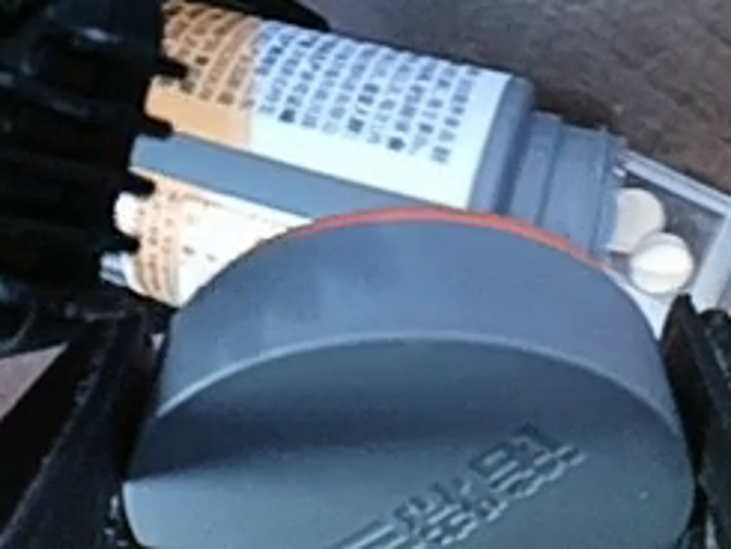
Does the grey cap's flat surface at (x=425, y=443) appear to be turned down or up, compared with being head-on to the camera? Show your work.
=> Normal (right, down, forward): (-0.03, 0.58, -0.82)
Result: down
